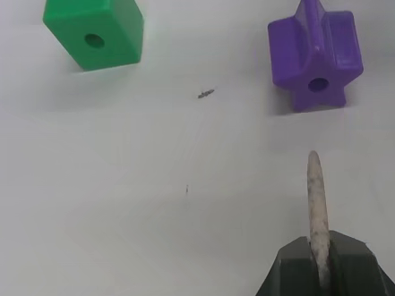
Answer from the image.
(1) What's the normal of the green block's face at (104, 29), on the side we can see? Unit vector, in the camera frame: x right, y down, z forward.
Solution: (0.03, 0.83, -0.55)
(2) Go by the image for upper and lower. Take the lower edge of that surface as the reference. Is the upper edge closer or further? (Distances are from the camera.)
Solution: closer
